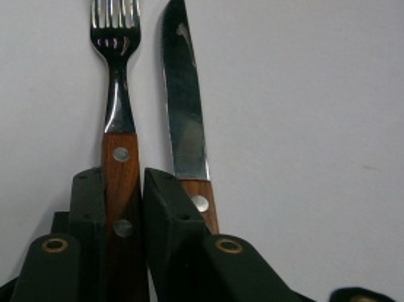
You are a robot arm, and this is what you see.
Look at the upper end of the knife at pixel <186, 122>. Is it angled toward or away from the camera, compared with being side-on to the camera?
away from the camera
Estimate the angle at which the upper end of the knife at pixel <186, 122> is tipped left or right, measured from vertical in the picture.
9 degrees left
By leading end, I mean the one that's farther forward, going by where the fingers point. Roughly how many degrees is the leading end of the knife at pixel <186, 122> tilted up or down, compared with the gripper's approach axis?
45 degrees up
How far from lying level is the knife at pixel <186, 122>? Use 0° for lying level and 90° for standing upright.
2 degrees
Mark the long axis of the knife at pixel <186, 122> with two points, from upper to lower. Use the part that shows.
<167, 1> and <204, 233>
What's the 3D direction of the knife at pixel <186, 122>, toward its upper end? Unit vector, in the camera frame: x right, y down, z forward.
[-0.15, -0.86, 0.49]
